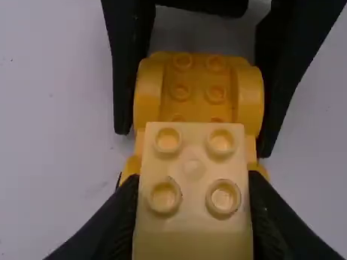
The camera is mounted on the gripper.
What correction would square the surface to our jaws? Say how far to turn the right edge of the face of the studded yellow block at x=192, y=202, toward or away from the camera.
0°
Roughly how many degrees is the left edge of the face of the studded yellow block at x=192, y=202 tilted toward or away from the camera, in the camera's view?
1° away from the camera
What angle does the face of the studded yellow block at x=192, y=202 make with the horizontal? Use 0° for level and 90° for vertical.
5°
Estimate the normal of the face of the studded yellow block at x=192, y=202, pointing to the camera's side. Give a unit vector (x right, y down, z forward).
[-0.07, -0.33, -0.94]
